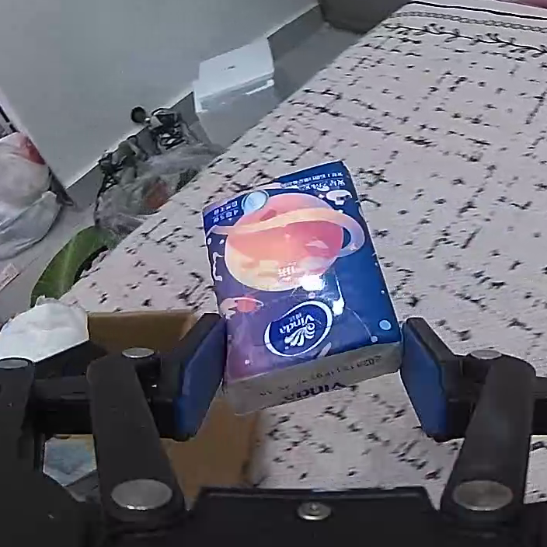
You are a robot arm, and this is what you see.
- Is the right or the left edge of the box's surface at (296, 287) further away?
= Left
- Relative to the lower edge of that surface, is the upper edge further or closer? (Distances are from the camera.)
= Further
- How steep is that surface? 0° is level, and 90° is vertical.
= 10 degrees
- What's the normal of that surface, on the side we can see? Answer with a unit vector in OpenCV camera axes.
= x=-0.26, y=-0.54, z=-0.80
